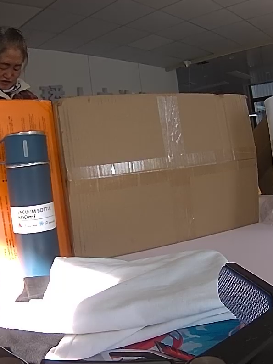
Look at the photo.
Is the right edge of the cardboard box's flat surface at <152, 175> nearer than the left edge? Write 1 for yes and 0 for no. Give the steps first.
Normal (right, down, forward): [0.41, 0.02, -0.91]
Result: 0
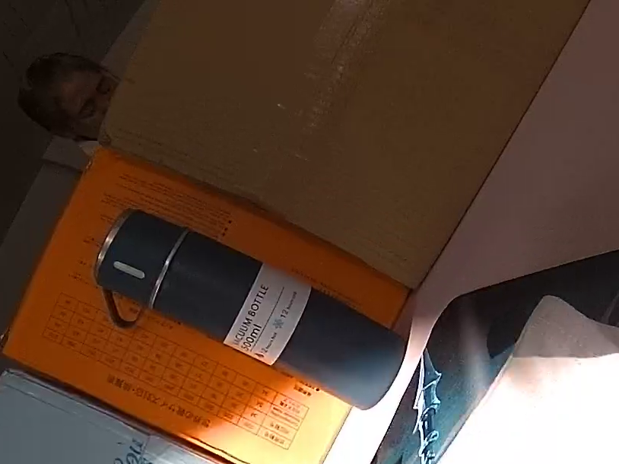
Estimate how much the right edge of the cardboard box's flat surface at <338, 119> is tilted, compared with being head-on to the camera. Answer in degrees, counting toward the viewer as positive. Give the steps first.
Normal (right, down, forward): [0.02, 0.13, -0.99]
Result: -4
